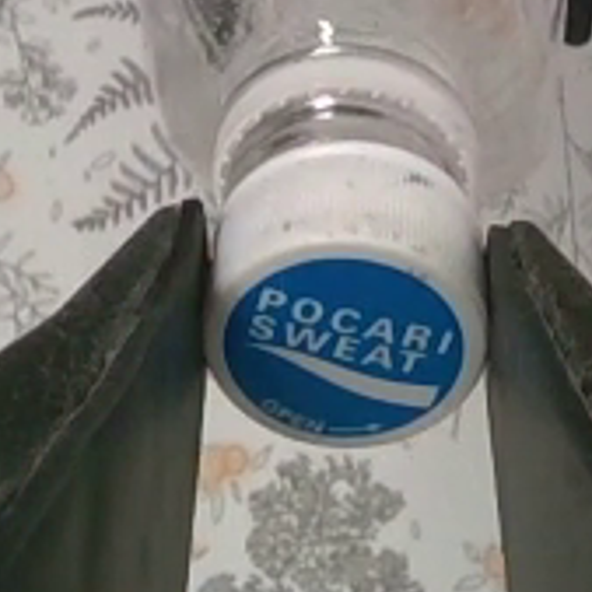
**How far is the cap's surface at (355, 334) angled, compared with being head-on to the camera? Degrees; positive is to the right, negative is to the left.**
-2

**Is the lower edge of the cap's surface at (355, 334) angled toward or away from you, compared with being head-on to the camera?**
away

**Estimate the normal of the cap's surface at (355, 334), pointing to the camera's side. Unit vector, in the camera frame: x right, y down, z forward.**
x=-0.06, y=0.63, z=-0.77

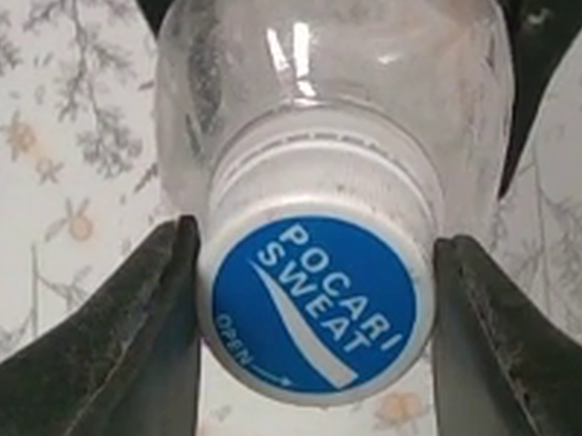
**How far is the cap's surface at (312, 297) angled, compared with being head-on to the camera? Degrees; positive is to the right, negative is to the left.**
-4

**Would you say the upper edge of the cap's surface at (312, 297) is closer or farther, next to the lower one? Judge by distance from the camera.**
closer

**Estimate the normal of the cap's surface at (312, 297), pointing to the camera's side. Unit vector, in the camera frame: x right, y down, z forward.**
x=-0.07, y=0.41, z=-0.91

